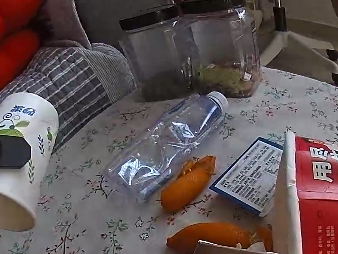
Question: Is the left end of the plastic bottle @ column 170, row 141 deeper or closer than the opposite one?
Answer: Closer.

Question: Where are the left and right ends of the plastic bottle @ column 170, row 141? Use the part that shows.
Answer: column 121, row 192 and column 221, row 93

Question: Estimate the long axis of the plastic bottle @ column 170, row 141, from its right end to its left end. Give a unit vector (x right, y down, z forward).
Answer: [-0.62, 0.61, -0.50]

